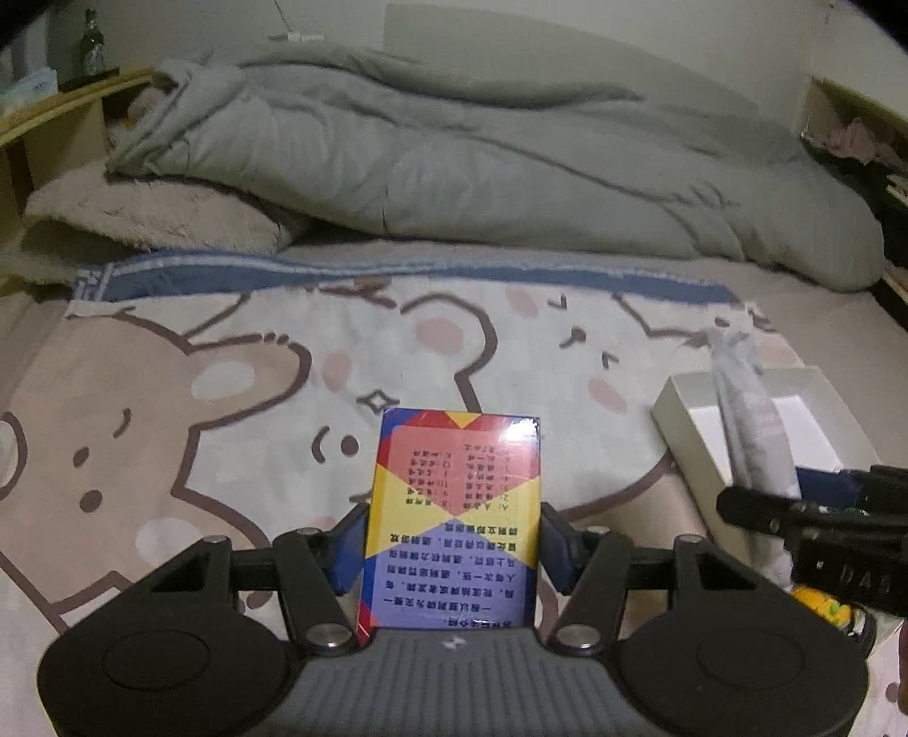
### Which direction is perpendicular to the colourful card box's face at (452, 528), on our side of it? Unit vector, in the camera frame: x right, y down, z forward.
[-0.04, -0.56, -0.83]

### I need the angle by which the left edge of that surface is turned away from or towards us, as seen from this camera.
away by 3°

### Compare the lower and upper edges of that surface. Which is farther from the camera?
upper

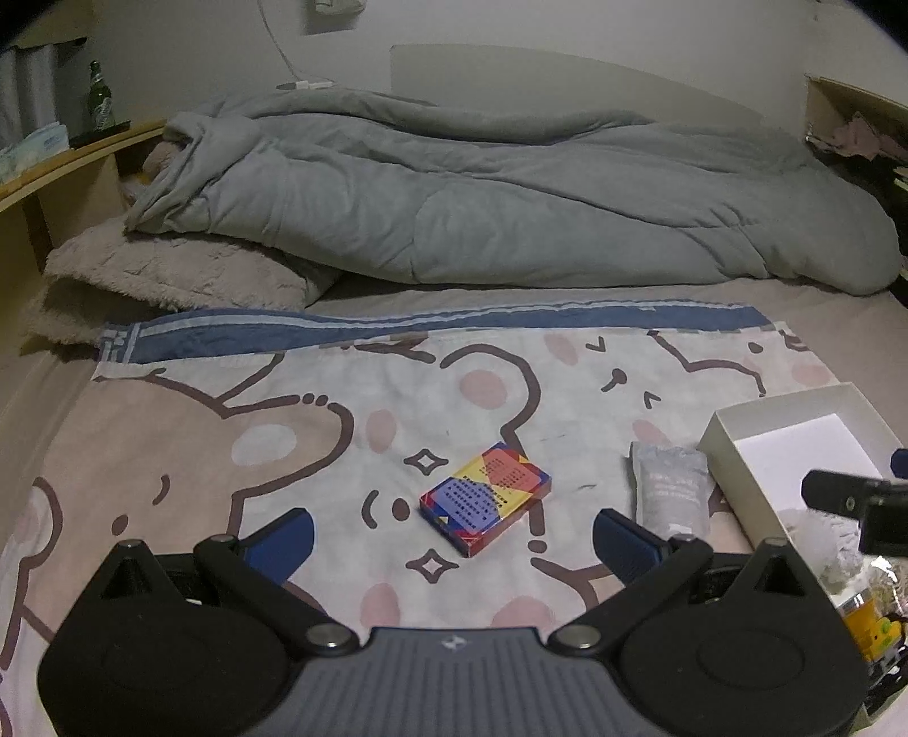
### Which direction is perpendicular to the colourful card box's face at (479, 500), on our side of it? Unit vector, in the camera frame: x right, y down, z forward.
[-0.07, -0.81, -0.59]

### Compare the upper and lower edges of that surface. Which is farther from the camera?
upper

